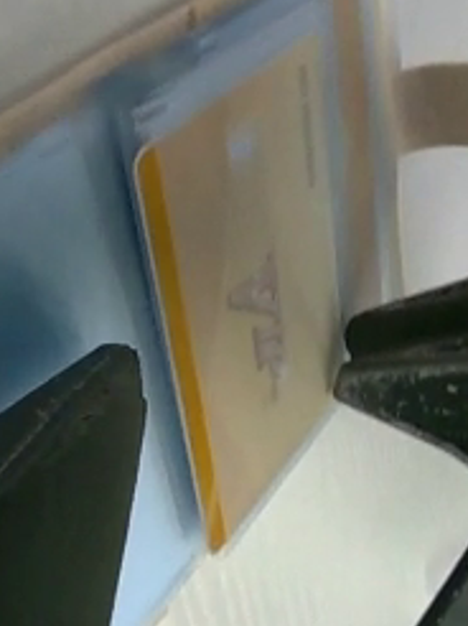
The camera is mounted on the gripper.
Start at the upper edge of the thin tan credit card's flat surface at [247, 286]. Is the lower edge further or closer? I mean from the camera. Further
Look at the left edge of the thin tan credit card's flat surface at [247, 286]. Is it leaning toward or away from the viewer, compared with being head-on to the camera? Toward the viewer
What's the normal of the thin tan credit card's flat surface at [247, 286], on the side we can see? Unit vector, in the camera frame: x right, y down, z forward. x=0.81, y=0.23, z=-0.54
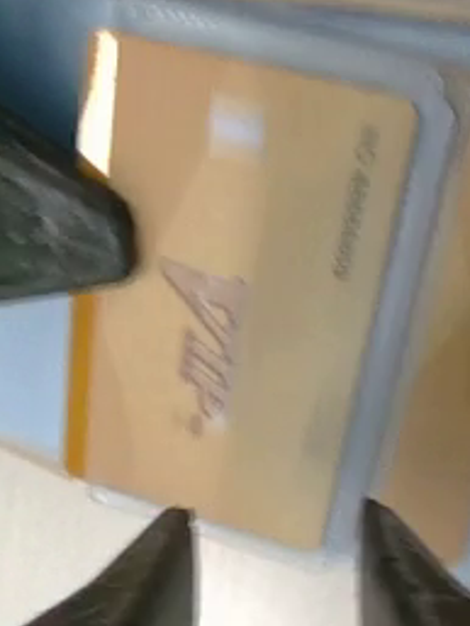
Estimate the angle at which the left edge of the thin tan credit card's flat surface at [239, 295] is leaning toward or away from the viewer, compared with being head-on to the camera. Away from the viewer by 21 deg
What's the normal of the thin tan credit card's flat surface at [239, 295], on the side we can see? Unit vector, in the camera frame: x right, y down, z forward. x=-0.34, y=0.31, z=-0.89
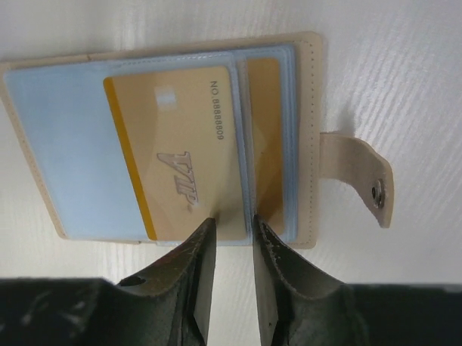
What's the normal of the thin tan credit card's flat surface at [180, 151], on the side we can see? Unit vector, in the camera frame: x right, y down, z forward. x=-0.20, y=0.43, z=-0.88
